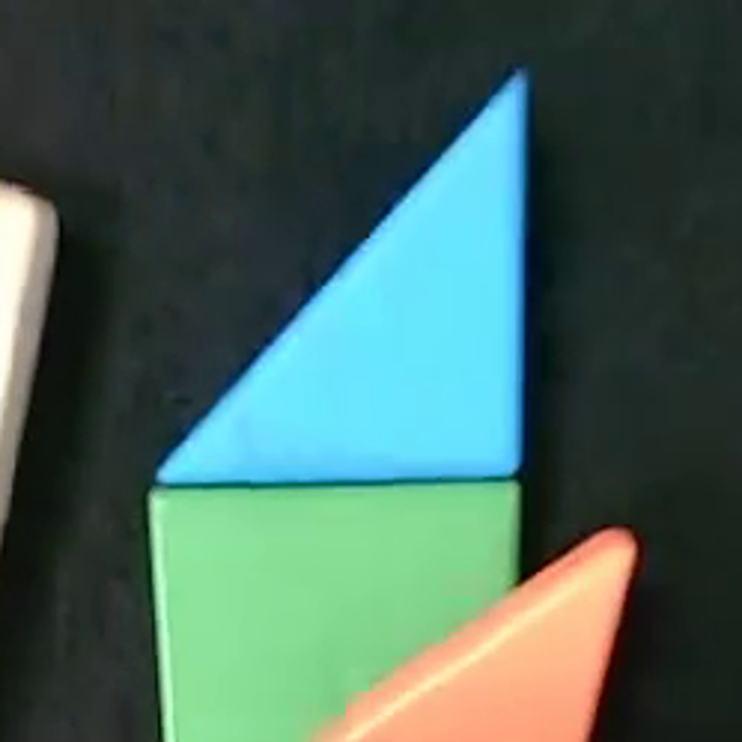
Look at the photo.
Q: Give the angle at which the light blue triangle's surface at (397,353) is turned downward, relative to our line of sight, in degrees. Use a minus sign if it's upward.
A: 1
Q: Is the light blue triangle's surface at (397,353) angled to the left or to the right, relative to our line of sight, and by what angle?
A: 2 degrees right.
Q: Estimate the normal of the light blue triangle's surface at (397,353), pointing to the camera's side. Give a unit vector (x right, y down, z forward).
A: (0.02, 0.04, -1.00)
